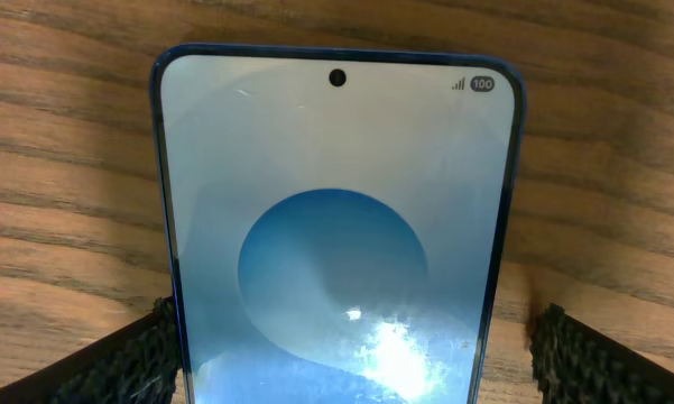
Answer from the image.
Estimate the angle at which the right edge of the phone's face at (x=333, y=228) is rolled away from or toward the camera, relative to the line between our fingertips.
away from the camera by 1°
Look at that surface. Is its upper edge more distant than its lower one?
no
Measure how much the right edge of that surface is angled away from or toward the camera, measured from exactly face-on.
toward the camera by 4°
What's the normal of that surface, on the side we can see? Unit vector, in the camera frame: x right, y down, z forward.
[-0.05, 0.28, -0.96]
